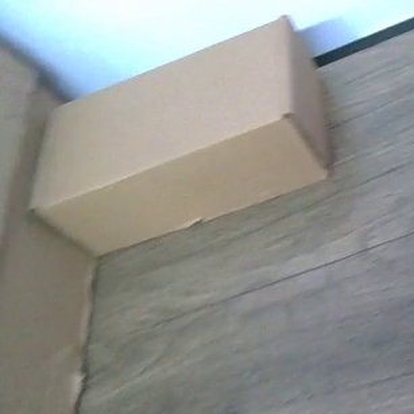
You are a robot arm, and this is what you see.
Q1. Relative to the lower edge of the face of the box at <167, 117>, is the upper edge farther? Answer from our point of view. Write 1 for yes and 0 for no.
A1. 1

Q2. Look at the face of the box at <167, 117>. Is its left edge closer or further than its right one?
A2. further

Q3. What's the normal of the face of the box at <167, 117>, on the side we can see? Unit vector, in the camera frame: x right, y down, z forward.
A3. [-0.57, -0.54, -0.63]

